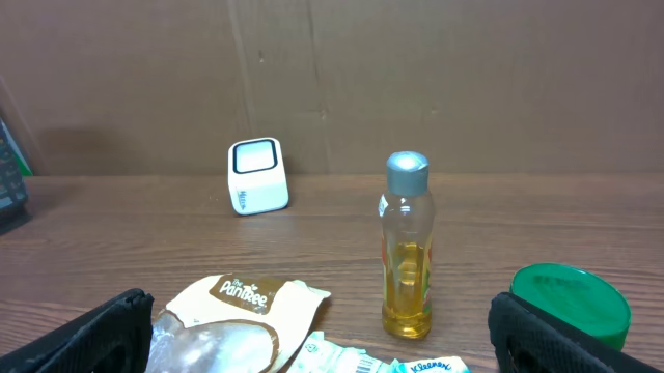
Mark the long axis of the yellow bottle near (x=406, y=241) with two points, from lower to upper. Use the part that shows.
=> (x=405, y=337) and (x=407, y=151)
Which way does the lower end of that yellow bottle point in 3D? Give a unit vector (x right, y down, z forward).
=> (0.07, 0.94, 0.33)
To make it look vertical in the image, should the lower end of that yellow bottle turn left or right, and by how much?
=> 0 degrees.
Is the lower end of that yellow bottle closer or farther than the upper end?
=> Farther.
